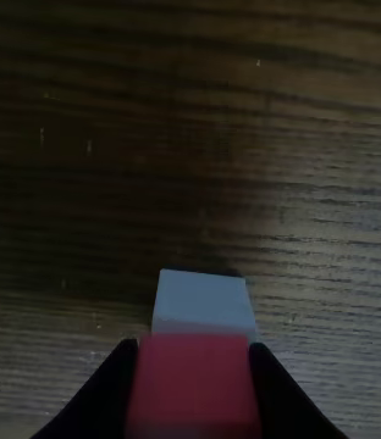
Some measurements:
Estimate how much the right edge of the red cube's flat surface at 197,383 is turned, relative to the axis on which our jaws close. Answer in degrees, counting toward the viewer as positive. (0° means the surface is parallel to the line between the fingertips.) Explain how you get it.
Normal (right, down, forward): [0.05, -0.93, -0.37]
Line between the fingertips: [1.00, 0.01, -0.06]
Result: -4
